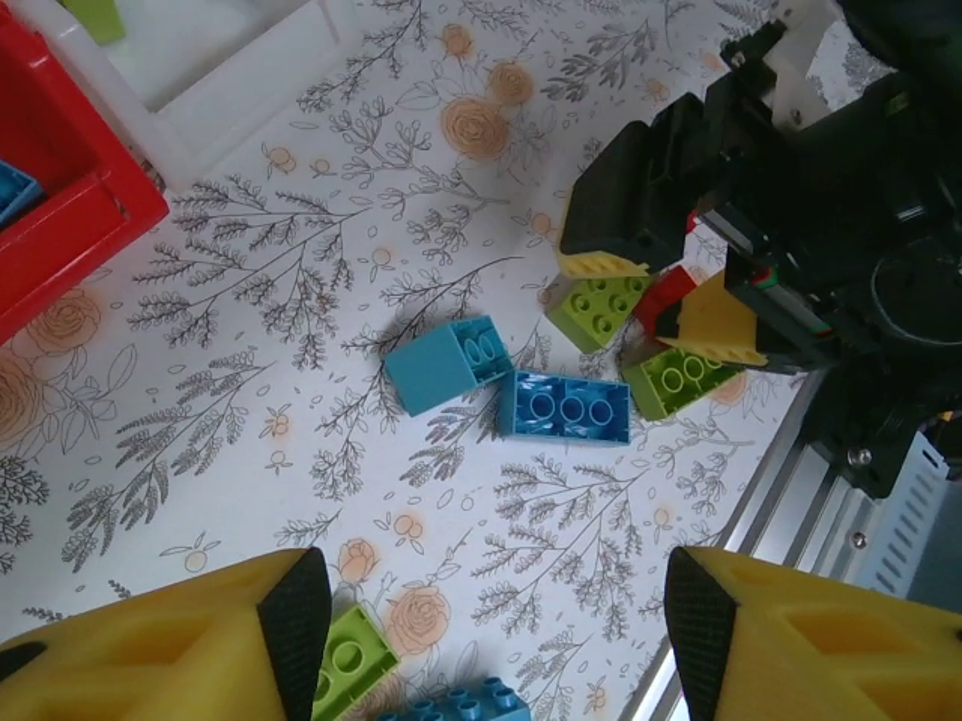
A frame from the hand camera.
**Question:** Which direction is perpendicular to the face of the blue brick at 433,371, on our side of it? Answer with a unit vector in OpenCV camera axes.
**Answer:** (-0.41, 0.15, -0.90)

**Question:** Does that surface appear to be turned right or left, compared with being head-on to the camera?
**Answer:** Left.

